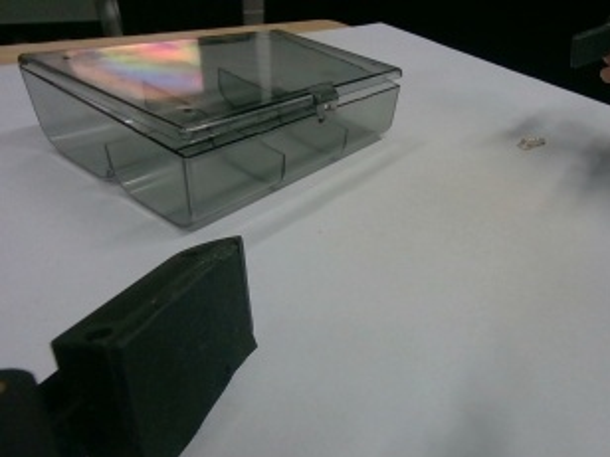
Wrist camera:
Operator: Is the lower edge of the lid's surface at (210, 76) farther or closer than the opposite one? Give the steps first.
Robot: Normal (right, down, forward): x=0.01, y=-0.82, z=-0.57
Result: Closer.
